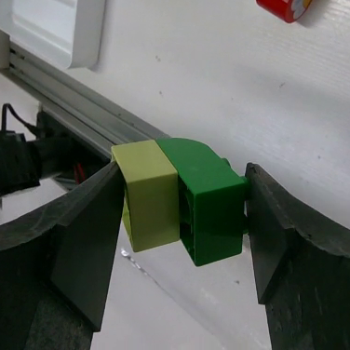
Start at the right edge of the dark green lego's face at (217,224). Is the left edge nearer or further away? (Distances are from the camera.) Nearer.
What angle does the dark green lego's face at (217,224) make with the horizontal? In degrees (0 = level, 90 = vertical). 59 degrees.
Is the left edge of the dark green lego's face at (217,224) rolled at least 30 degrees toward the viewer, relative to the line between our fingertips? No.
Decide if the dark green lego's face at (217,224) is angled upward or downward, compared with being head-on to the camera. Down.
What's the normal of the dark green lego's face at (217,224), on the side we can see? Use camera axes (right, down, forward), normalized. x=0.27, y=0.51, z=-0.82
